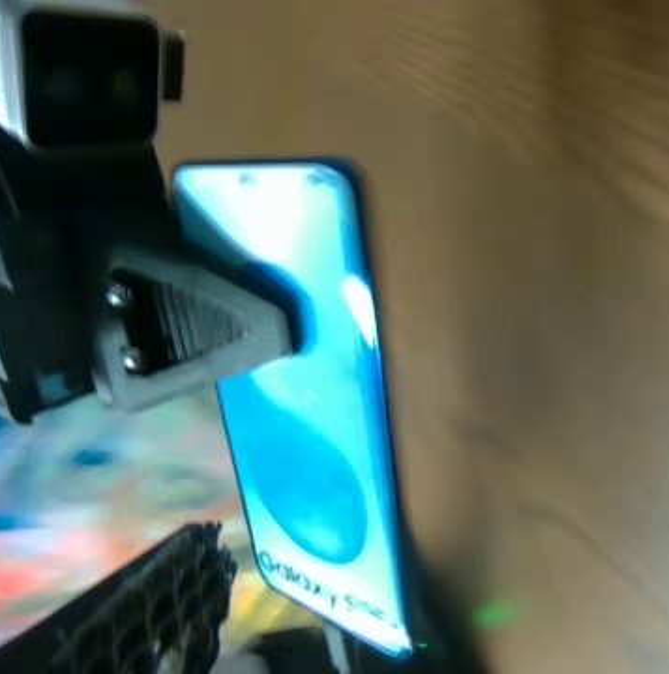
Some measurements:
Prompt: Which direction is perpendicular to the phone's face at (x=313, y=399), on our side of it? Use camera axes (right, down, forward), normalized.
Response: x=-0.70, y=0.32, z=-0.64

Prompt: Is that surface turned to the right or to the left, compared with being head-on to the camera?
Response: to the left

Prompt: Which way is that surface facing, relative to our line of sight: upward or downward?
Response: downward

